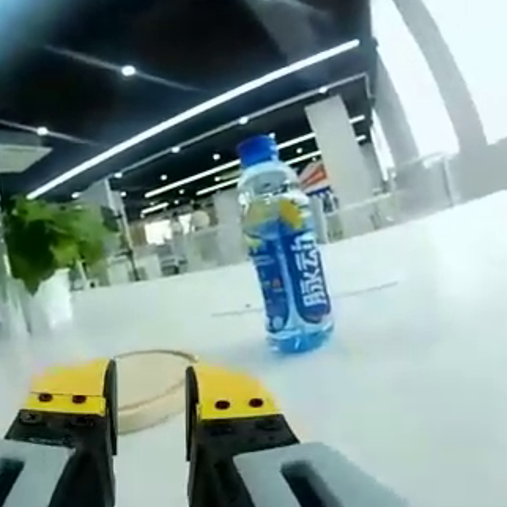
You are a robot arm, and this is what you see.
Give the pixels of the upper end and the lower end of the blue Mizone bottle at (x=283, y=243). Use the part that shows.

(x=255, y=137) and (x=303, y=351)

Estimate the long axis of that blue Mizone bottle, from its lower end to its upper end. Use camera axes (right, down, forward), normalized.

[-0.23, -0.97, -0.07]

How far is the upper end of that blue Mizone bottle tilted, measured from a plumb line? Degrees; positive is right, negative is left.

1

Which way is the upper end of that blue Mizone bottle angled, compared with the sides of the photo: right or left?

left

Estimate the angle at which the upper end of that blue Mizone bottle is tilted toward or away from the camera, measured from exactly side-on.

toward the camera by 4°

